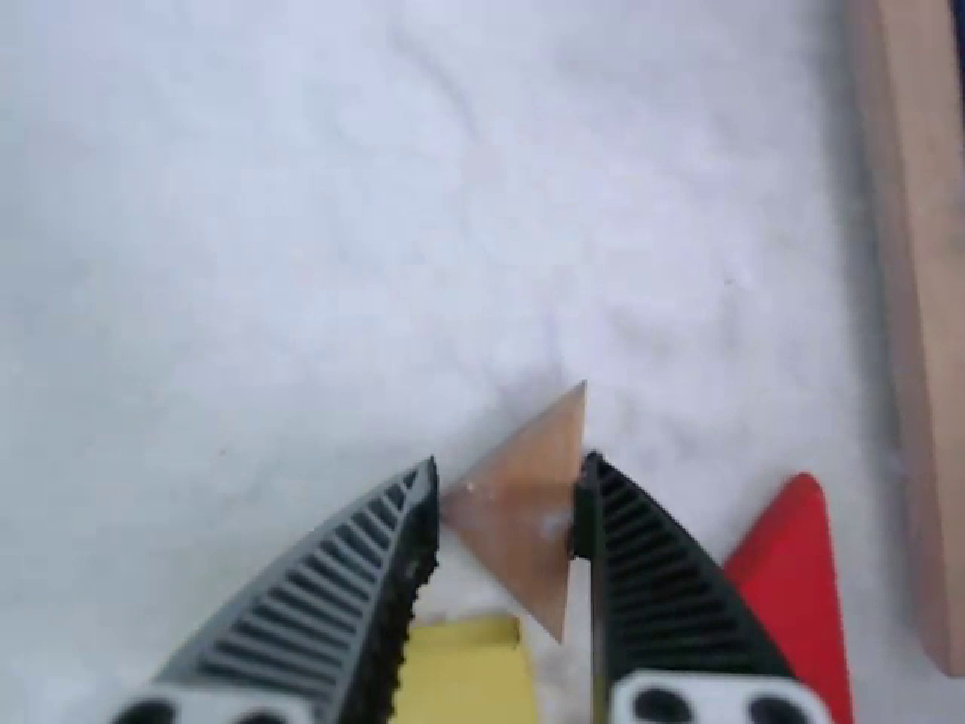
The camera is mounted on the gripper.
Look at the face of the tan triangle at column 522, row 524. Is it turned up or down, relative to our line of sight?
down
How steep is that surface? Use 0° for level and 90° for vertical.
8 degrees
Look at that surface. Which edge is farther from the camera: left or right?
right
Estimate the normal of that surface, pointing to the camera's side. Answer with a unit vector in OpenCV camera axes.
[0.09, 0.24, -0.97]
